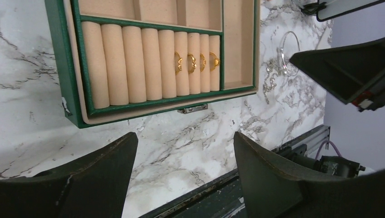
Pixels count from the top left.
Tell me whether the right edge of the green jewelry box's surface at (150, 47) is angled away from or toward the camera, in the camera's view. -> Away from the camera.
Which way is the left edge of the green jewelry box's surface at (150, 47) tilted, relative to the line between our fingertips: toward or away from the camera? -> Toward the camera.
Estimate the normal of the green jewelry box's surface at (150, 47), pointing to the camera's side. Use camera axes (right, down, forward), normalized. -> [0.65, 0.13, -0.75]
